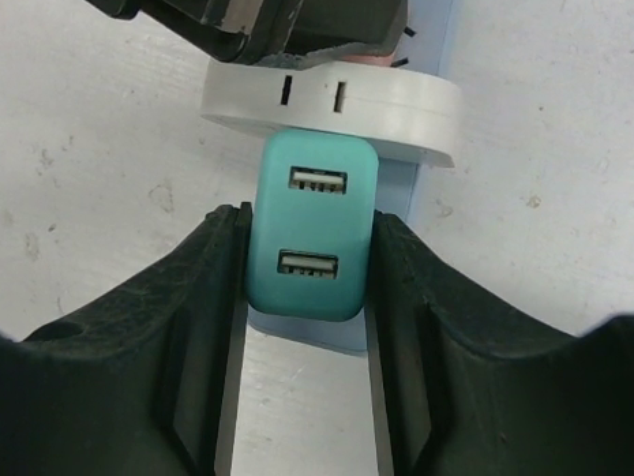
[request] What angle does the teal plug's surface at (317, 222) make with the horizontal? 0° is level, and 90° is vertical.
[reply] 2 degrees
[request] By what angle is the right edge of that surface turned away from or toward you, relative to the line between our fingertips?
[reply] 0 degrees
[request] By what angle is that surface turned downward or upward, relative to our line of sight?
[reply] down by 3 degrees
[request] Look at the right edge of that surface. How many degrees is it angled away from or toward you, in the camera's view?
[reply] away by 1 degree
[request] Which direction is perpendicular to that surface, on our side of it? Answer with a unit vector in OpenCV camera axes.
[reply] x=0.01, y=0.08, z=-1.00
